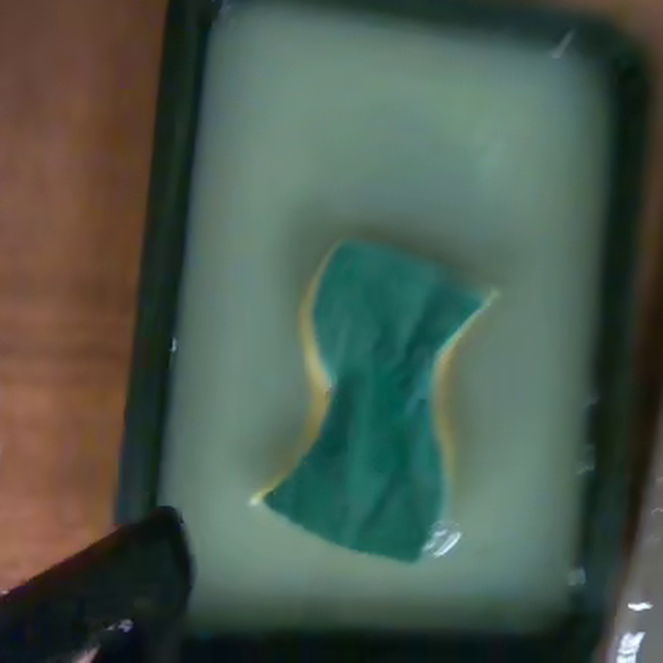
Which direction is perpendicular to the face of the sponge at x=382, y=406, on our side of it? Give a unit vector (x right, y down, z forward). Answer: x=-0.07, y=0.04, z=-1.00
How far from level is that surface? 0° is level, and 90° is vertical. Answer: 3 degrees
